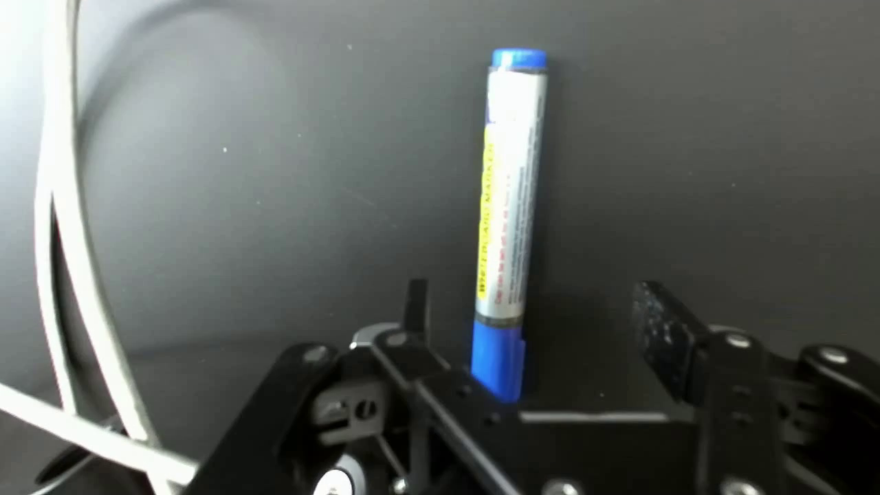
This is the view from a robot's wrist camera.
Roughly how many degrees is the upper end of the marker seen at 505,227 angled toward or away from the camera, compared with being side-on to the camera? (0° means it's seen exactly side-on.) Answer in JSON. {"direction": "toward", "degrees": 17}
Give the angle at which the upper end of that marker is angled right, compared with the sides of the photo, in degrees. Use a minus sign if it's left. 4
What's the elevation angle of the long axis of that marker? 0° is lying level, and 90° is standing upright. 0°
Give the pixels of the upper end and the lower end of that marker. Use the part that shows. 519,48 and 493,400
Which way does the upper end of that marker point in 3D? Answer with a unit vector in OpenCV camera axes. [0.03, -0.95, -0.31]
